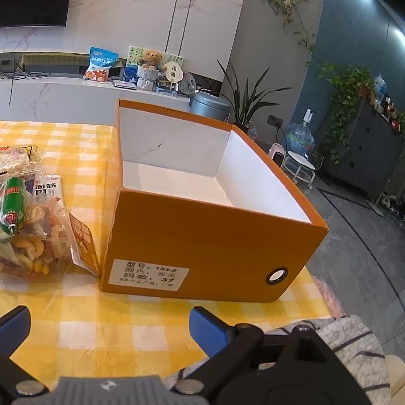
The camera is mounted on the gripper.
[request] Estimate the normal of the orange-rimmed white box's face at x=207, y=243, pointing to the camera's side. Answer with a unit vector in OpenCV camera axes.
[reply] (0.25, 0.55, -0.80)
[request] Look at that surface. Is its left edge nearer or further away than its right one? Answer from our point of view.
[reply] Nearer
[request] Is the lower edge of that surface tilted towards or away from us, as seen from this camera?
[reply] Away from us
